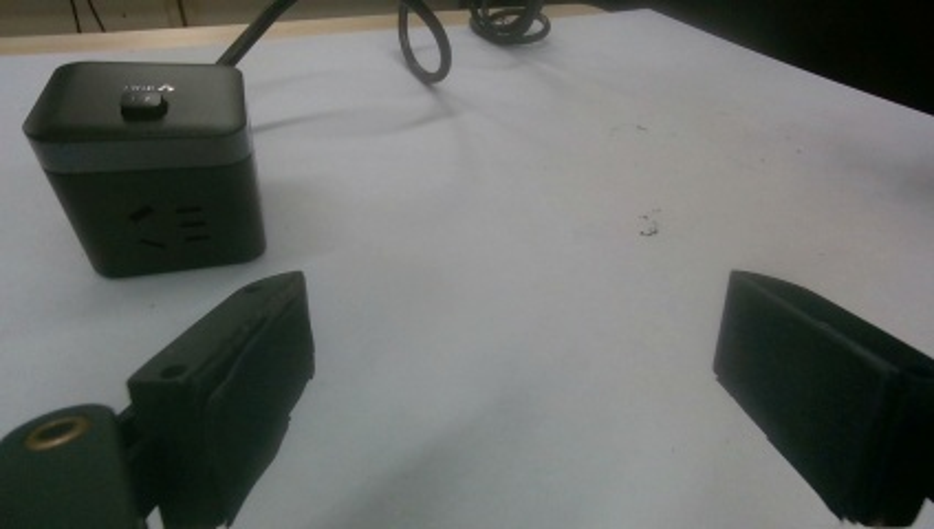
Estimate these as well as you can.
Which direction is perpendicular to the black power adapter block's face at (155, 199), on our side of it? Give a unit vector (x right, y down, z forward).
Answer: x=0.36, y=0.66, z=-0.66
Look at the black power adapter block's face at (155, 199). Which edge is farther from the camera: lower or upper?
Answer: The lower edge
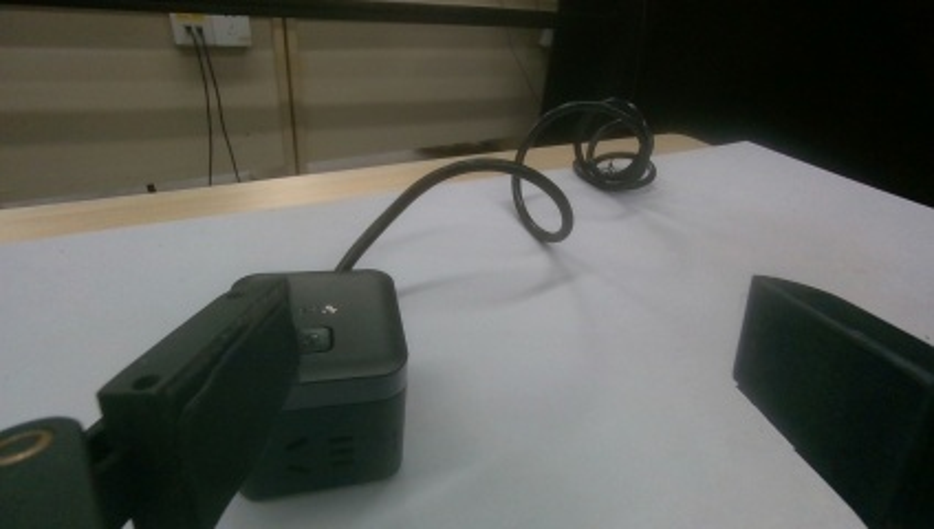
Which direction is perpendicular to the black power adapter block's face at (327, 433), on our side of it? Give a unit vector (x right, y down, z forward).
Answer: x=0.24, y=0.55, z=-0.80
